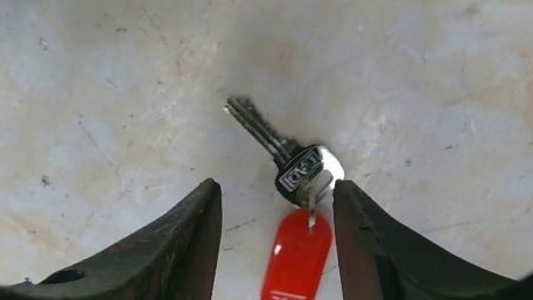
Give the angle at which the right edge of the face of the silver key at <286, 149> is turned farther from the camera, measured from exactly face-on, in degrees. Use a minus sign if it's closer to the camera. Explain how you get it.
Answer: Normal (right, down, forward): [0.05, 0.17, -0.98]
Result: 5
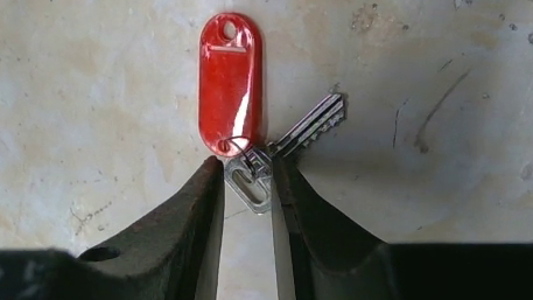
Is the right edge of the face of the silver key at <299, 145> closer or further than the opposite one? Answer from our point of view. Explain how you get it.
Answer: Normal (right, down, forward): [-0.36, 0.36, -0.86]
Result: closer
